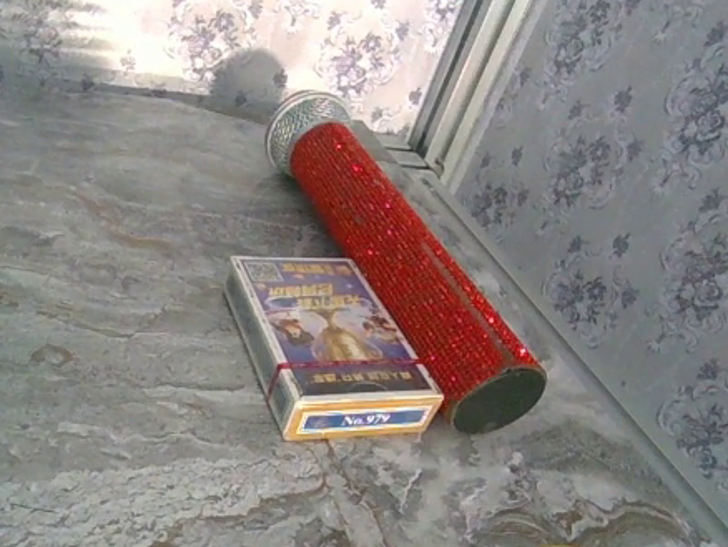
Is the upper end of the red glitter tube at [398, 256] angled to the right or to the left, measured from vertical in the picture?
left
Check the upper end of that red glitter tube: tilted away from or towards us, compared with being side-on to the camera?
away
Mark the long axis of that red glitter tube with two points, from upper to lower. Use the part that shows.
[282, 104] and [519, 417]
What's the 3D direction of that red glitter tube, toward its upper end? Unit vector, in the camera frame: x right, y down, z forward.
x=-0.41, y=-0.61, z=0.68
